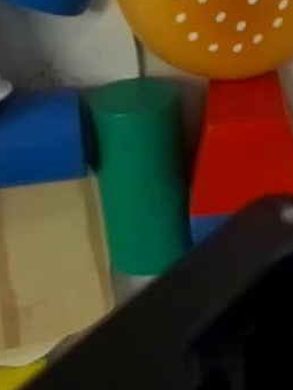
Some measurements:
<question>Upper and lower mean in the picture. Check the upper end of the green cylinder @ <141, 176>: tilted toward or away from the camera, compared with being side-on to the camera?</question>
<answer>toward</answer>
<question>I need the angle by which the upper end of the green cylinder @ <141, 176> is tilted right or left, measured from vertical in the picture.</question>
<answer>left by 6 deg</answer>
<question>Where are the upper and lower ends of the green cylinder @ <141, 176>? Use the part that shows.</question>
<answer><131, 79> and <152, 276></answer>
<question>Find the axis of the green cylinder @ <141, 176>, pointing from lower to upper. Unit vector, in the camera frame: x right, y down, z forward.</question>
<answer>x=-0.11, y=-0.88, z=-0.46</answer>
